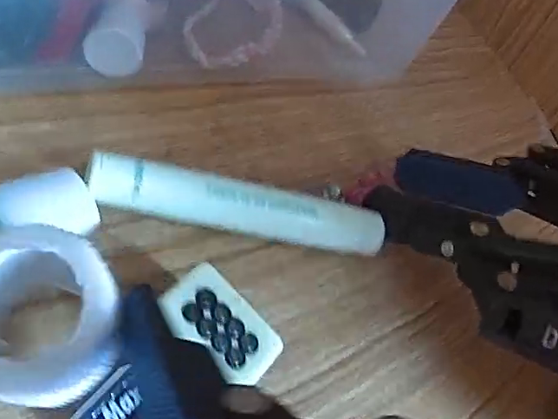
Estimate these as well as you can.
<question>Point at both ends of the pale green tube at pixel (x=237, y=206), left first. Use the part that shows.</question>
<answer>(x=87, y=174) and (x=384, y=238)</answer>
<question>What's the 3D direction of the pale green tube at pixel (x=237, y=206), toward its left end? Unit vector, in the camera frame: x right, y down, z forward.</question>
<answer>[-0.86, -0.19, -0.48]</answer>
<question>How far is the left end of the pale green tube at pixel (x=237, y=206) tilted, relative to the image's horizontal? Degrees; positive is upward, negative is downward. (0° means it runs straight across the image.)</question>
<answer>12</answer>
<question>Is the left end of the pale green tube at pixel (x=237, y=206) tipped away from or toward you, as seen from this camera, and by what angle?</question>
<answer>Toward by 27 degrees</answer>
